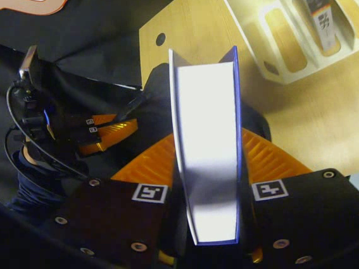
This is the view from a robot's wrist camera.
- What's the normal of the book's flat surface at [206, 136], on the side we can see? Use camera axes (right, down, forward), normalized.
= (-0.21, 0.28, -0.94)
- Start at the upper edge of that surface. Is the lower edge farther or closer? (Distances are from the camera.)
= farther
